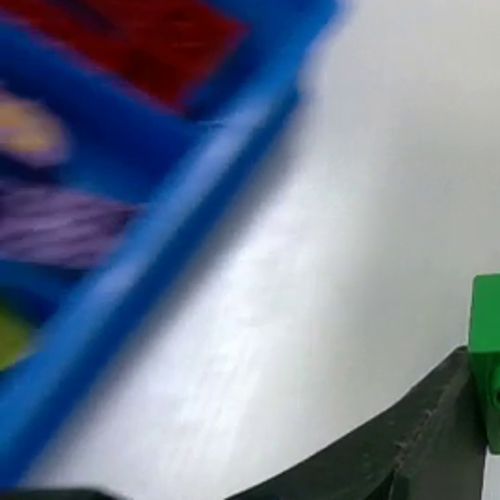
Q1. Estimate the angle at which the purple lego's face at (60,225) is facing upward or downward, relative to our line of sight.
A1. upward by 24 deg

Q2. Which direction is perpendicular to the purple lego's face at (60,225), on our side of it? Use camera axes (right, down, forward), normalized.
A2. x=0.08, y=-0.38, z=-0.92

